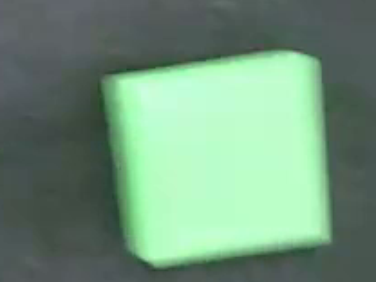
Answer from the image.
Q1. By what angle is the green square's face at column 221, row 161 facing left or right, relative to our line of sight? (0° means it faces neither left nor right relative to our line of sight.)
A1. right by 26°

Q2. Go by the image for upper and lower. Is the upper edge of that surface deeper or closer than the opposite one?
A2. closer

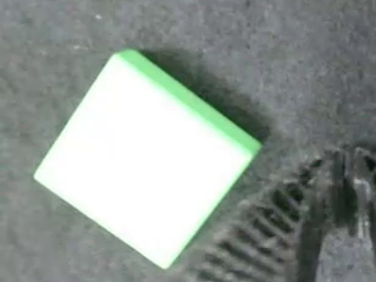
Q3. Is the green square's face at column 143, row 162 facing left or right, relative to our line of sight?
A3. left

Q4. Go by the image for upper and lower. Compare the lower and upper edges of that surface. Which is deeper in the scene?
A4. lower

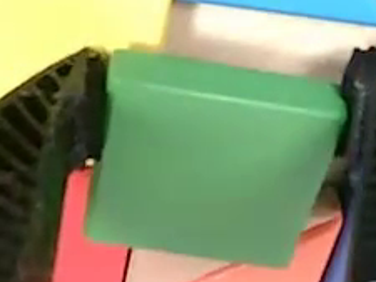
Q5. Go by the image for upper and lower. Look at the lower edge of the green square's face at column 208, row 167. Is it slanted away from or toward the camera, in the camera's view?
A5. away

